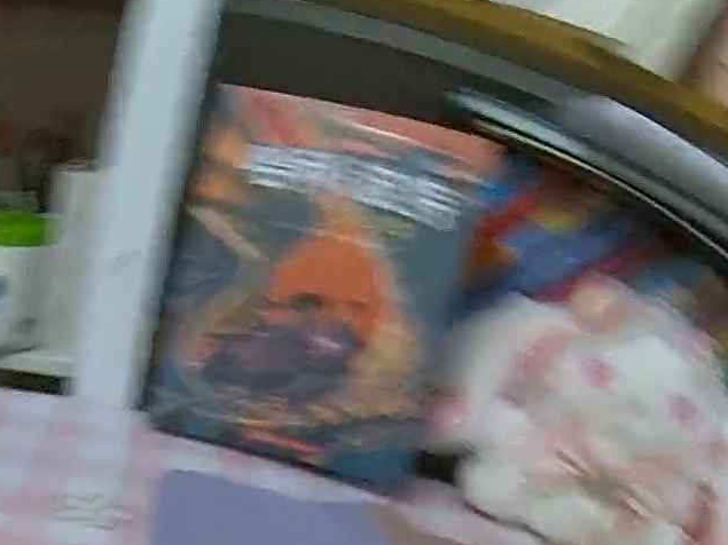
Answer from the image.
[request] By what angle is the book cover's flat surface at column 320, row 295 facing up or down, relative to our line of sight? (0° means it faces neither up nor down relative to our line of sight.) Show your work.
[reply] Normal (right, down, forward): [-0.05, -0.15, -0.99]
Result: 7° up
